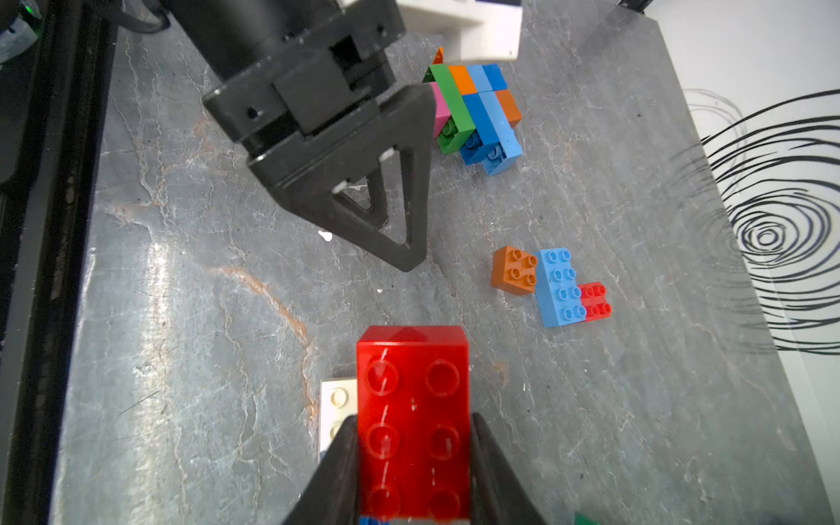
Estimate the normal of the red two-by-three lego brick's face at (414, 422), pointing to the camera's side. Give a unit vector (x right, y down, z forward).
[-0.02, -0.08, -1.00]
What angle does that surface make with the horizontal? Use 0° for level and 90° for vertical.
25 deg
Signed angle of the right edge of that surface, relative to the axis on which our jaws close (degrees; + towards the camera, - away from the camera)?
2
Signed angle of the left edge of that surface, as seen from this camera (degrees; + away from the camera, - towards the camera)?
2
